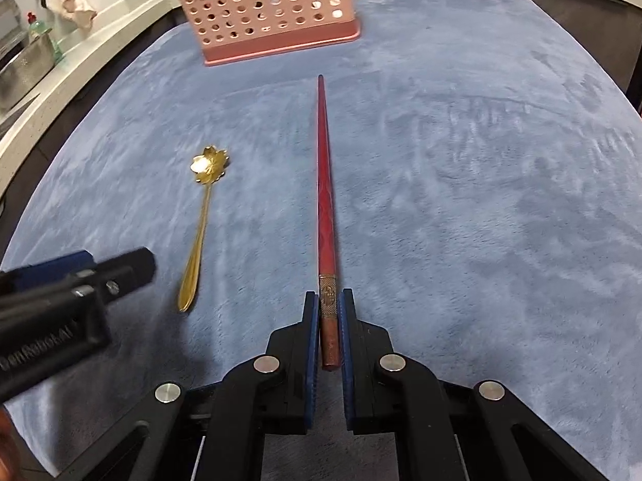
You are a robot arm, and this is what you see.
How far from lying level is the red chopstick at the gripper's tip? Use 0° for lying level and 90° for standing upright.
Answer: 7 degrees
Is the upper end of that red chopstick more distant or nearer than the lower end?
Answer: more distant
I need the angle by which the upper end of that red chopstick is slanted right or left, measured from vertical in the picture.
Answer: left by 2 degrees
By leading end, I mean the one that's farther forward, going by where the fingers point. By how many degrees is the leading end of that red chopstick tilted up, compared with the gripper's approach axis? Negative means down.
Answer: 34
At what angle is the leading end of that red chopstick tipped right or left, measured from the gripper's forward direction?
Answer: left by 3 degrees
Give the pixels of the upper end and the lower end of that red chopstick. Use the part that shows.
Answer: 320,75 and 332,370
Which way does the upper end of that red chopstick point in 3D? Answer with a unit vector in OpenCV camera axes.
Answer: [-0.02, -0.79, 0.61]
